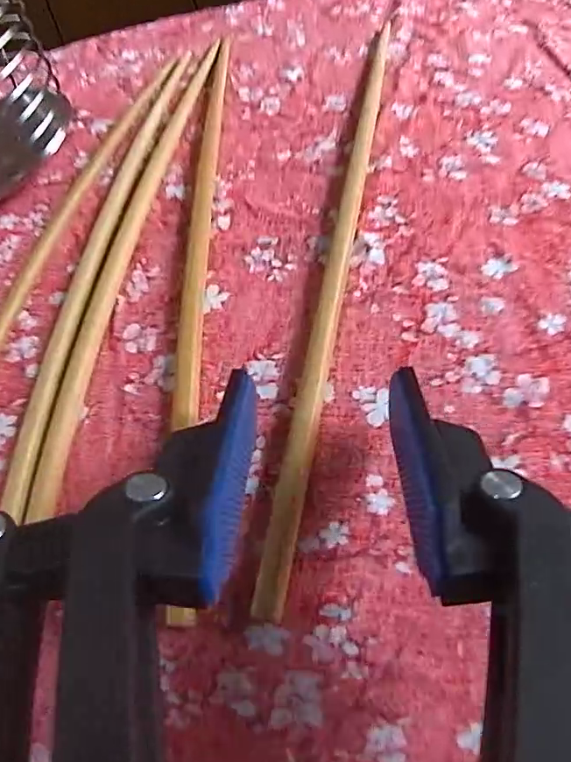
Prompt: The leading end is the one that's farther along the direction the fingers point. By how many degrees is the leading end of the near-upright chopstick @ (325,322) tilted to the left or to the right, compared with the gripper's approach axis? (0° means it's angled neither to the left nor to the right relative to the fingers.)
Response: to the right by 12 degrees

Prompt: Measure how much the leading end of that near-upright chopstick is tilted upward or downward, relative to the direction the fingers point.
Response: upward by 36 degrees

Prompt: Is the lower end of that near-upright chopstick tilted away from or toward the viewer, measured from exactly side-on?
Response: toward the viewer

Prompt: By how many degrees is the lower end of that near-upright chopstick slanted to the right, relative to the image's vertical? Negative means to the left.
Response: -12

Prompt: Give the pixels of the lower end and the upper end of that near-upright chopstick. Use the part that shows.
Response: (262,620) and (386,22)

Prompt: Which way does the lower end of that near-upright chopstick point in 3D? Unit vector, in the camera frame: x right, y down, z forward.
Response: [-0.21, 0.88, -0.42]

